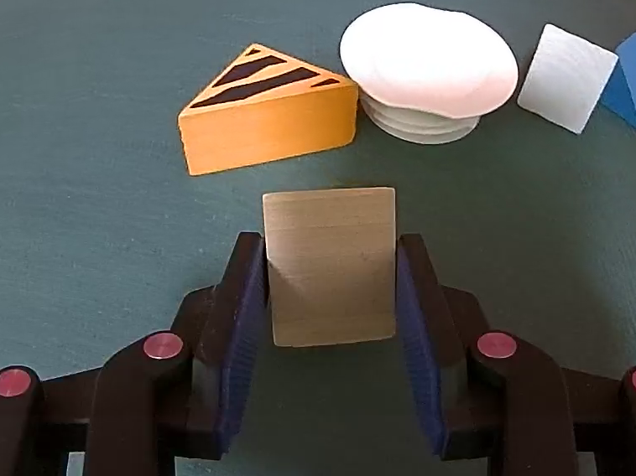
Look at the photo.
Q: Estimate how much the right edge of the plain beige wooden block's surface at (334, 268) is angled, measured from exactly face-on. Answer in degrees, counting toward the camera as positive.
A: -3
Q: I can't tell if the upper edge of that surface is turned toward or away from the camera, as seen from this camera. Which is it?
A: toward the camera
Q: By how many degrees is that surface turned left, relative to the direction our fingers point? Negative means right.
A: -1
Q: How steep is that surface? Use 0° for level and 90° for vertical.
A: 48°
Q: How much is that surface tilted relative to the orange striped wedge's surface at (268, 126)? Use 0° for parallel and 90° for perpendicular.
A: 43°
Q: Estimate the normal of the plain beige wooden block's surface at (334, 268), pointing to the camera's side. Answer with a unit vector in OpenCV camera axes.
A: (0.01, 0.29, -0.96)
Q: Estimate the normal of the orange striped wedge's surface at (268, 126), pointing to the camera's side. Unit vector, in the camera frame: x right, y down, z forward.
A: (0.28, 0.81, -0.51)
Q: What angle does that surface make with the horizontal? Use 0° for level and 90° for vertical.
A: 89°
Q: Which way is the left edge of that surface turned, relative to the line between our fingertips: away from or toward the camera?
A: toward the camera
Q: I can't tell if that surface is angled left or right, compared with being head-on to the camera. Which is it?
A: right
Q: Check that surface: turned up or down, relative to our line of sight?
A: down
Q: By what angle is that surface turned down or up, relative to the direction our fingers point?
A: 28° down
